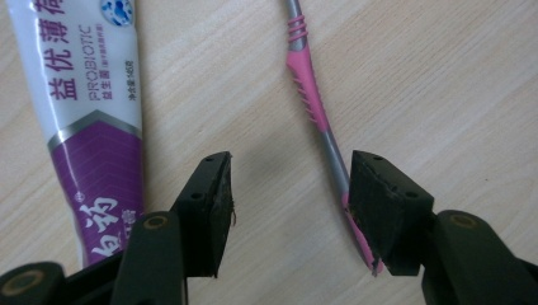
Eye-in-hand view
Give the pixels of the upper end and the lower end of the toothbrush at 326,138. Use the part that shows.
281,2 and 371,275
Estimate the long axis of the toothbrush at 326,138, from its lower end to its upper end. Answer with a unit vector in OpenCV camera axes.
(-0.35, -0.91, -0.23)
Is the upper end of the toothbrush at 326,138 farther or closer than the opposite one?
Closer.
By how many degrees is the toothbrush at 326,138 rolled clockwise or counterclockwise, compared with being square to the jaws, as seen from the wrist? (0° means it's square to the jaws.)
21° counterclockwise.
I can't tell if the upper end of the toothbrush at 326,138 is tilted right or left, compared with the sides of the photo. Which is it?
Left.
